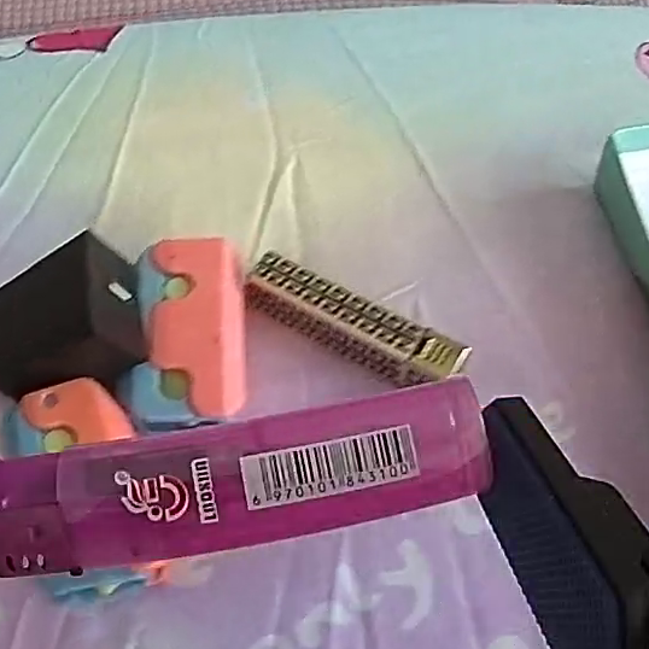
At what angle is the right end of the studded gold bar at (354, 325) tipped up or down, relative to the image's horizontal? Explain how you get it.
Ends: right (460, 379); left (248, 270)
Result: 27° down
